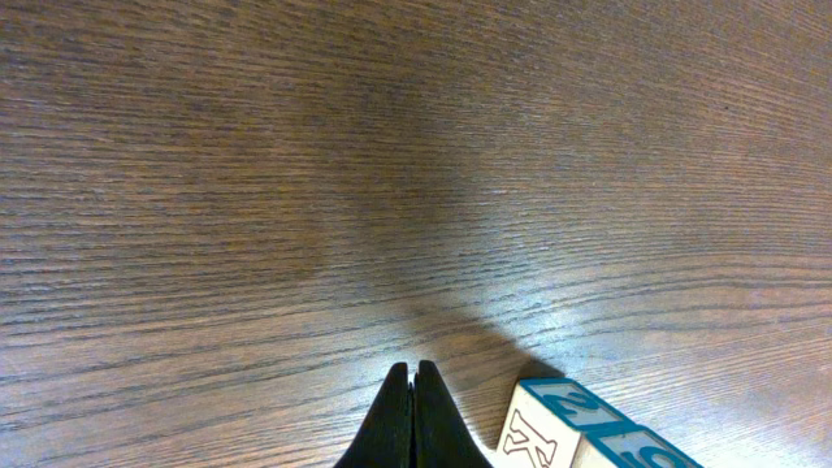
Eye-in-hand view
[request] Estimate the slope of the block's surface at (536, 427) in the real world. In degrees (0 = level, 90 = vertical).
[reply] 87°
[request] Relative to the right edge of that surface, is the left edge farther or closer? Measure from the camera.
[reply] farther
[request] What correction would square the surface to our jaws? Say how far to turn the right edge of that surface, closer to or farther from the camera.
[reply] turn it farther from the camera by 64°
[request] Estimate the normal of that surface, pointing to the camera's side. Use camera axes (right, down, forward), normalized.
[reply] [-0.89, -0.21, -0.40]
